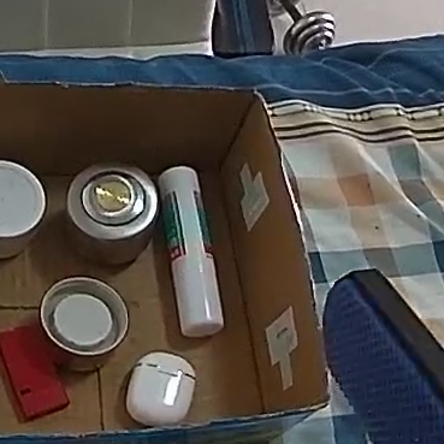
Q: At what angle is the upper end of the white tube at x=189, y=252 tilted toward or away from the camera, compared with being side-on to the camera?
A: 23° away
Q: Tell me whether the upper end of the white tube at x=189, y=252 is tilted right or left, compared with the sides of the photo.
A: left
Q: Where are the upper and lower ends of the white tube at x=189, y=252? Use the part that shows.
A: x=172, y=166 and x=204, y=338
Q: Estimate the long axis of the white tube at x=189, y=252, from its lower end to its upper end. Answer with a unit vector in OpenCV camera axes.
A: (-0.20, -0.89, 0.41)
